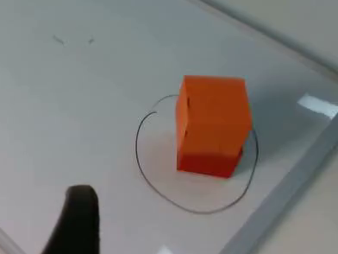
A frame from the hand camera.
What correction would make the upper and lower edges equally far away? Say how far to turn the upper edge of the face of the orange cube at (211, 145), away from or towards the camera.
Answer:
Turn it away from the camera by 61°.
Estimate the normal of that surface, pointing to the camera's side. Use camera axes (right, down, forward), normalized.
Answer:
[-0.06, 0.86, -0.51]
